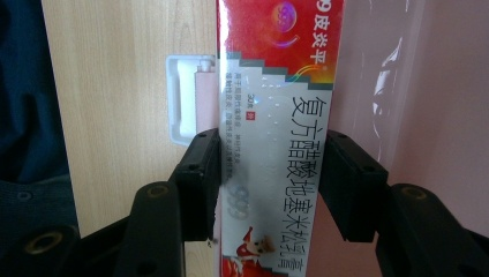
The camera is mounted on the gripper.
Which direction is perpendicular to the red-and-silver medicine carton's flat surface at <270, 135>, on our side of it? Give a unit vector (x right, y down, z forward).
x=-0.09, y=0.28, z=-0.96
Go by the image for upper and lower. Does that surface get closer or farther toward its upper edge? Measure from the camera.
Closer.
